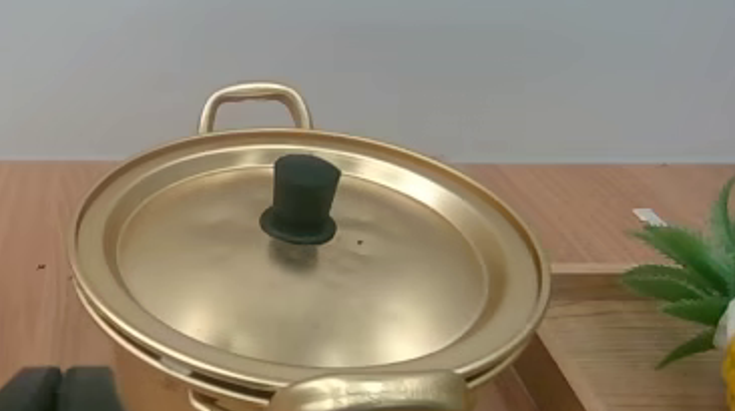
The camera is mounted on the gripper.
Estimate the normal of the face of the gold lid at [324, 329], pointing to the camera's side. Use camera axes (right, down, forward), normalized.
[0.11, -0.87, -0.48]
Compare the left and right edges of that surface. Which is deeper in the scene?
Right
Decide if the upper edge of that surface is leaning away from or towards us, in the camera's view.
Away
